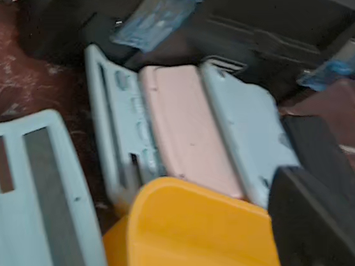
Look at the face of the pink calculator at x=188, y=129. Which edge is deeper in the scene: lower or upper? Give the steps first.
Normal (right, down, forward): [0.31, -0.41, -0.86]
Result: the upper edge
